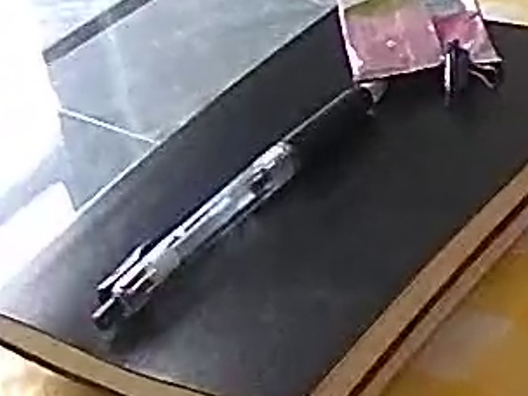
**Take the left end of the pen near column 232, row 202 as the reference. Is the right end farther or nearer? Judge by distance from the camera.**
Farther.

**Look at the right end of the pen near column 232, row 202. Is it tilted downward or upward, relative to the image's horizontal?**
Upward.

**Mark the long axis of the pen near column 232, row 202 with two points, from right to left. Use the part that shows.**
column 379, row 90 and column 92, row 321

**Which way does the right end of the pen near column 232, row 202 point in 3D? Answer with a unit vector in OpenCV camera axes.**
(0.69, -0.50, 0.53)

